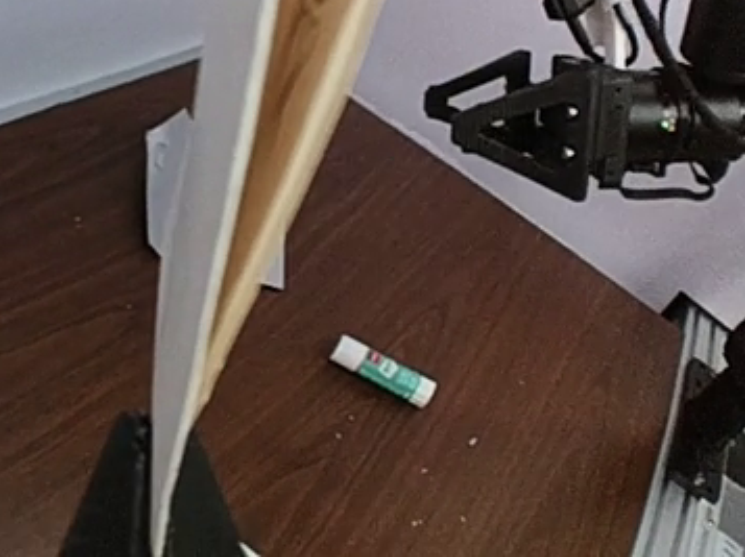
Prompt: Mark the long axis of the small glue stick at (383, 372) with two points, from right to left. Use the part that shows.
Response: (432, 396) and (335, 347)

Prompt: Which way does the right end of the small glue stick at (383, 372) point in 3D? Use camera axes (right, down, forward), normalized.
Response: x=0.88, y=0.46, z=0.09

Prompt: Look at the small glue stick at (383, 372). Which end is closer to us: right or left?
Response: left

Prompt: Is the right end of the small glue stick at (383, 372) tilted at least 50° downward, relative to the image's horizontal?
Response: no

